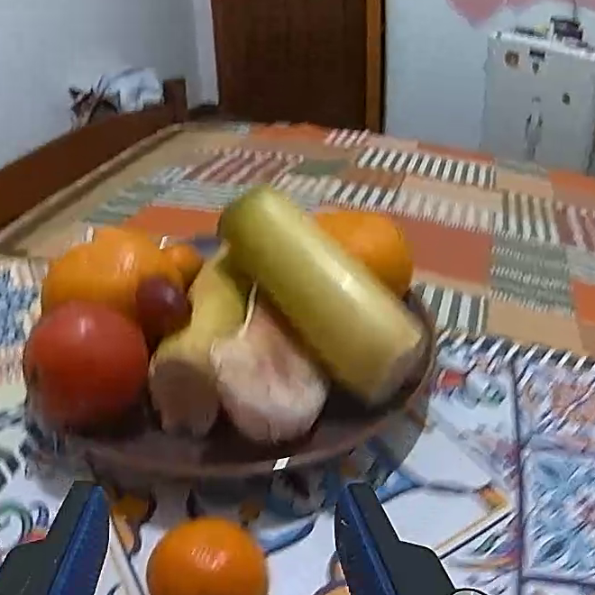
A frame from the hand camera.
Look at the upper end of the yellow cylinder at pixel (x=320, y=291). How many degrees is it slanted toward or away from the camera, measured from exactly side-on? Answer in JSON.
{"direction": "away", "degrees": 27}
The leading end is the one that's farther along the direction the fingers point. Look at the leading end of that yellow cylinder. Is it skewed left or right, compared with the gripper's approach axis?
left
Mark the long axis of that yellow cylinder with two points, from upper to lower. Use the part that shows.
(x=236, y=198) and (x=401, y=387)
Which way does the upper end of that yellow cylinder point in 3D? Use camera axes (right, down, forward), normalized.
(-0.58, -0.68, 0.45)
